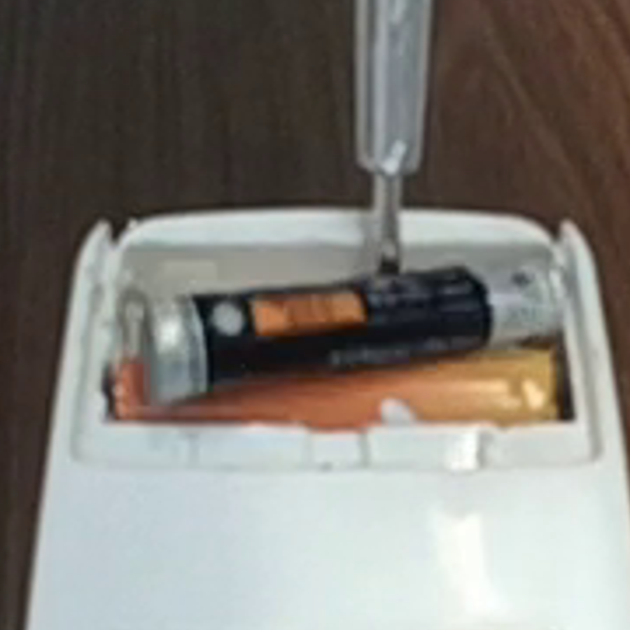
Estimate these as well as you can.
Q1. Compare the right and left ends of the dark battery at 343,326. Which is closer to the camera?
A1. left

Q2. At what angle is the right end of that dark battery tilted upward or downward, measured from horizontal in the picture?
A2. up by 7 degrees

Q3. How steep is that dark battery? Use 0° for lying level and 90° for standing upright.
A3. 17 degrees

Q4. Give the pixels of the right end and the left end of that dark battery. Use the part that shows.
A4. 560,299 and 125,350

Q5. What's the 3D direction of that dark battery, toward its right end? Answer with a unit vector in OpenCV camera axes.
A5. (0.98, -0.11, 0.15)

